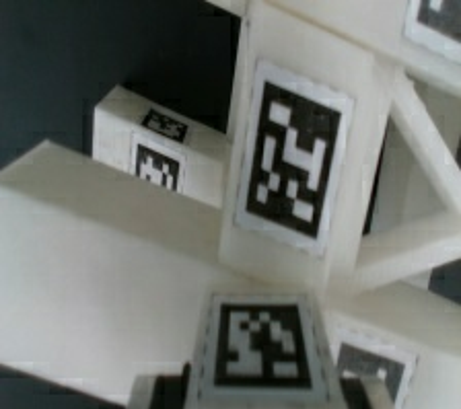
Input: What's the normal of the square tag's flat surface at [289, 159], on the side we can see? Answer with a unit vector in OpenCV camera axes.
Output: (0.00, 0.31, -0.95)
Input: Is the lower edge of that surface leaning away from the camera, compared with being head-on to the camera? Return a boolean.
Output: True
